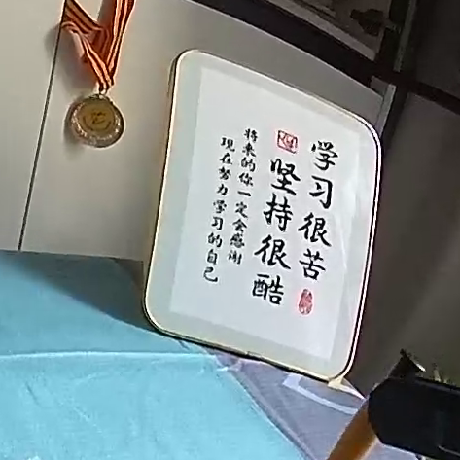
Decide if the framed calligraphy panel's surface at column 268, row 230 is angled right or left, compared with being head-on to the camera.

Right

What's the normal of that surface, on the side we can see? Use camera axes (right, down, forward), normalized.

x=0.42, y=-0.11, z=-0.90

